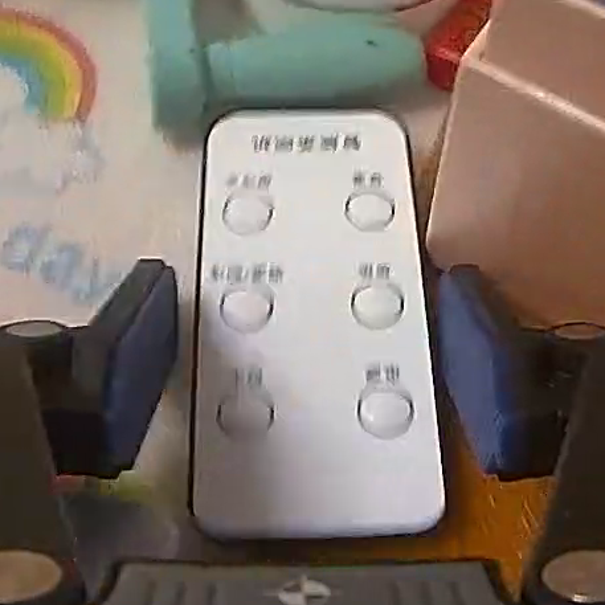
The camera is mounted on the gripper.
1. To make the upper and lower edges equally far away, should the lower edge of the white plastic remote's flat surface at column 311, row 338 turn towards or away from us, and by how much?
turn it away from us by 29°
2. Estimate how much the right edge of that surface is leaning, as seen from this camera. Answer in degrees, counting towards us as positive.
-1
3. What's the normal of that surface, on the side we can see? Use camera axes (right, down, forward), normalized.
[0.01, -0.52, -0.86]
